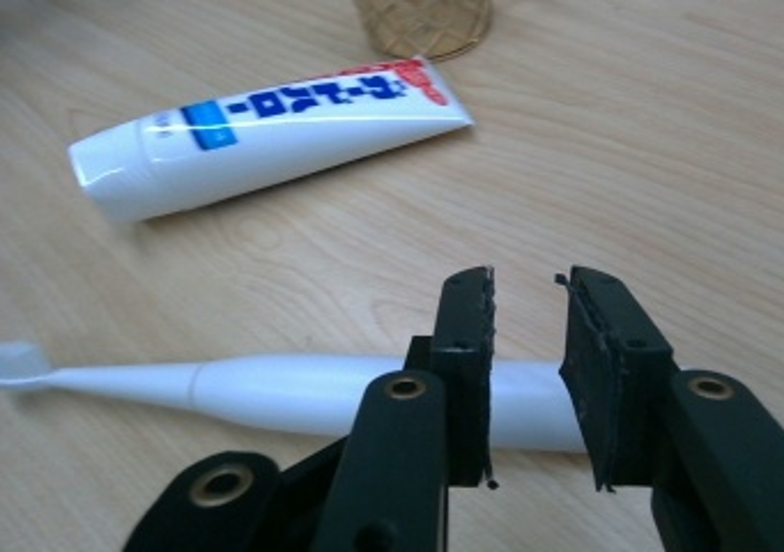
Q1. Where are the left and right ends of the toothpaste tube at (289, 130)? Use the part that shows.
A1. (81, 187) and (461, 83)

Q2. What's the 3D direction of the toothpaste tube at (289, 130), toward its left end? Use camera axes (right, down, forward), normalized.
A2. [-0.93, 0.35, -0.10]

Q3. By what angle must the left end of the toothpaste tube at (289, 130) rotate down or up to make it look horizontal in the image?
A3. Turn it up by 15 degrees.

